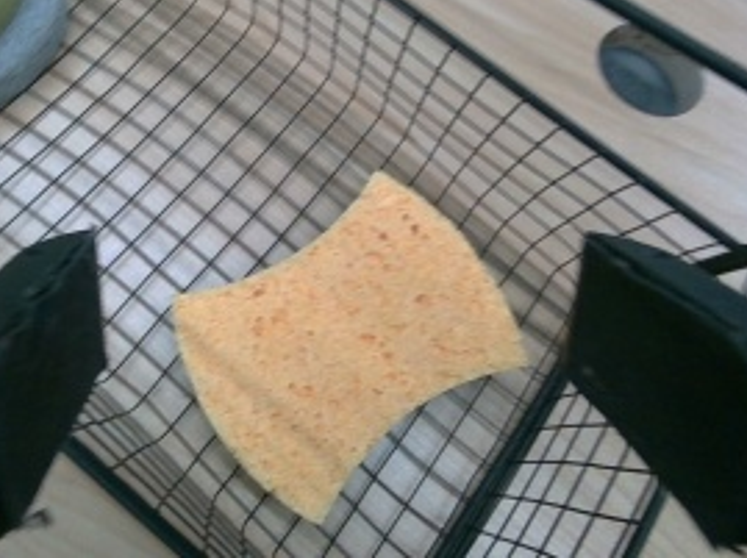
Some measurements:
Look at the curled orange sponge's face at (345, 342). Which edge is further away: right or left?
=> The right edge.
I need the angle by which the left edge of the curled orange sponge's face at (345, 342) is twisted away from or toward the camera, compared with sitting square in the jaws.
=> Toward the camera by 3 deg.
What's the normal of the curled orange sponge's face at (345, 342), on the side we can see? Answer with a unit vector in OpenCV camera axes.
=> (0.21, -0.24, -0.95)
